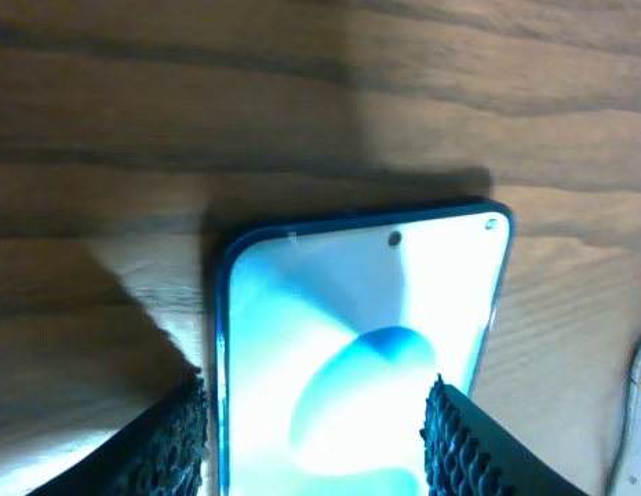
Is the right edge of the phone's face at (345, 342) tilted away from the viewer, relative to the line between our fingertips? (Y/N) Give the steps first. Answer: Normal (right, down, forward): (0.47, 0.37, -0.80)
Line between the fingertips: (1.00, 0.01, 0.01)
Result: Y
